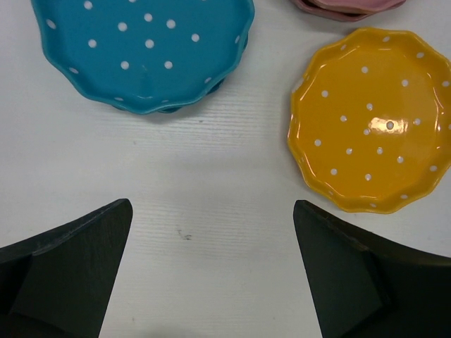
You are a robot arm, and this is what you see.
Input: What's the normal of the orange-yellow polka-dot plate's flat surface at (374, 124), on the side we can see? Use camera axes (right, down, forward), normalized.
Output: x=0.06, y=0.09, z=-0.99
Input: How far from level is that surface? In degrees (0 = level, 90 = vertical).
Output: 0°
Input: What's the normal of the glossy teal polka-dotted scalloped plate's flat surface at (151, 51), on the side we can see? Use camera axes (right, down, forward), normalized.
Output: x=0.06, y=0.00, z=-1.00
